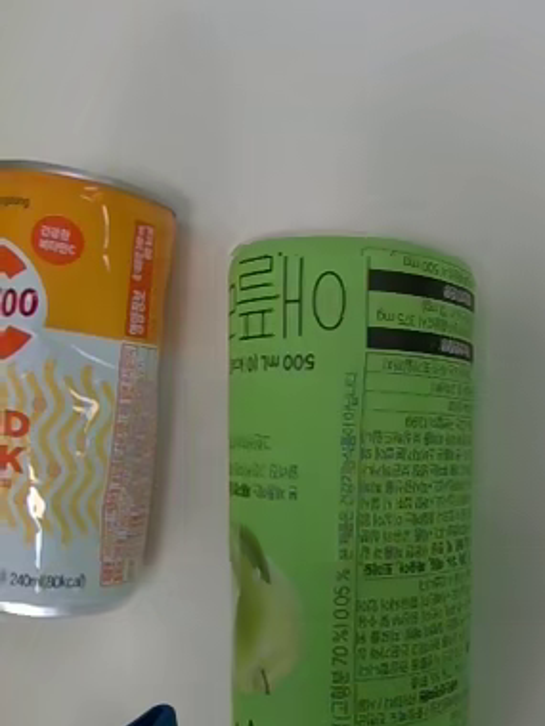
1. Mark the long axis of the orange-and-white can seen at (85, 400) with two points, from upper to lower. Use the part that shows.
(95, 175) and (76, 613)
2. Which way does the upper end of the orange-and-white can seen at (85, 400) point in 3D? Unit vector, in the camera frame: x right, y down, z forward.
[0.10, -1.00, 0.01]
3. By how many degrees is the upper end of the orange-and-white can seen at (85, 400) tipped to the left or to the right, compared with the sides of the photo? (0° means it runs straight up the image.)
To the right by 3°.
